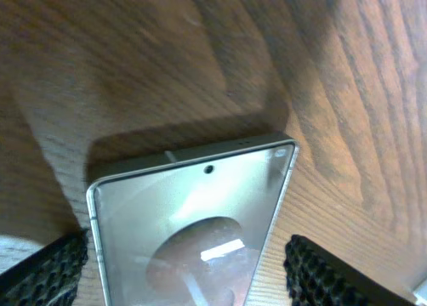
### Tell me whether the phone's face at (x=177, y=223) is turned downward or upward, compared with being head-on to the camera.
Downward.

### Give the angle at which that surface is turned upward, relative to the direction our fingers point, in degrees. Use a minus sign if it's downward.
-7

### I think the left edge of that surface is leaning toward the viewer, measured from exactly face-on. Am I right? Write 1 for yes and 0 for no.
1

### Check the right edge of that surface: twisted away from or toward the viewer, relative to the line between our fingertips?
Away from the viewer.

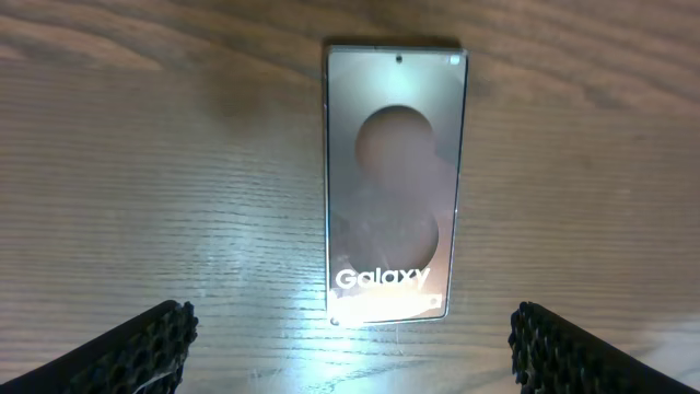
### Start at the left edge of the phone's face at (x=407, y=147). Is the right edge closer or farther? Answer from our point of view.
Farther.

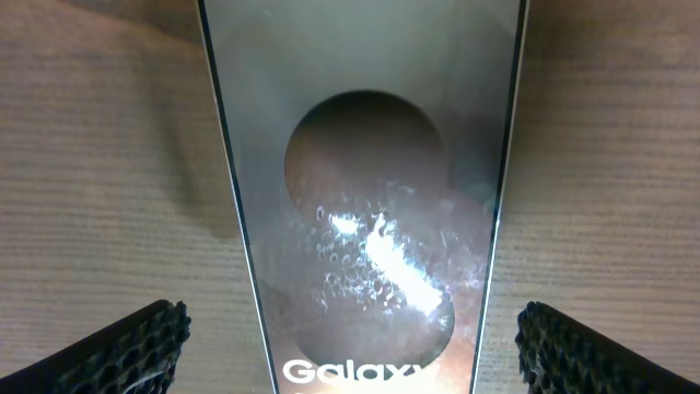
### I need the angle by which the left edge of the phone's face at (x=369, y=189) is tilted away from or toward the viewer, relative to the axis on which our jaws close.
Away from the viewer by 2 degrees.

